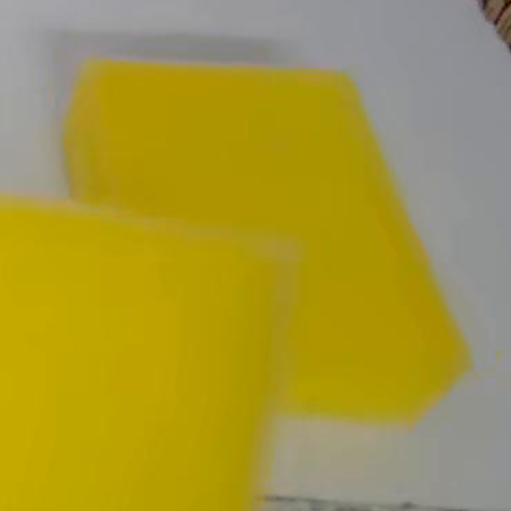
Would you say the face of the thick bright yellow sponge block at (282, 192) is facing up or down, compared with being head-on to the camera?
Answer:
Up.
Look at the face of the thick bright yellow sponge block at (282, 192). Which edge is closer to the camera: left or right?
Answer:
Left.
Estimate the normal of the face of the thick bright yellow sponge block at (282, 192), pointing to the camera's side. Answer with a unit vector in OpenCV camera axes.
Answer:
(0.37, -0.59, -0.72)
